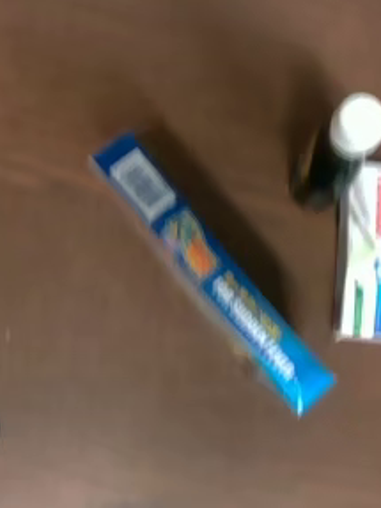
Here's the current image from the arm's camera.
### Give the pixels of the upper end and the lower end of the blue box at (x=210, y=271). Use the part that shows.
(x=110, y=143) and (x=313, y=404)

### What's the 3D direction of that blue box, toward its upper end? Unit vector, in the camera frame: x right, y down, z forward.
(-0.61, -0.78, 0.11)

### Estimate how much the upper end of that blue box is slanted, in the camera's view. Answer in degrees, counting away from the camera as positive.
4

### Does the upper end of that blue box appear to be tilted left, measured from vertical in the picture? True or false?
true

